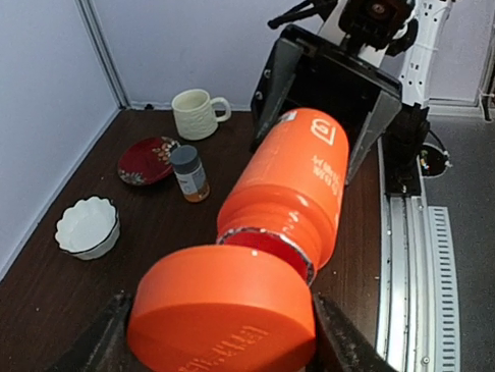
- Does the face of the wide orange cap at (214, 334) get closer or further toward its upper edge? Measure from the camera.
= Closer.
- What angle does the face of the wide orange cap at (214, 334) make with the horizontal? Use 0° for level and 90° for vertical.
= 72°.
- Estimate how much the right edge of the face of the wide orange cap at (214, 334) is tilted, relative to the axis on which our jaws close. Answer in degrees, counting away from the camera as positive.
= -3
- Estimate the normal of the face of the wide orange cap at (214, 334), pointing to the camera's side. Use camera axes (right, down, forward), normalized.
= (0.02, 0.50, -0.87)
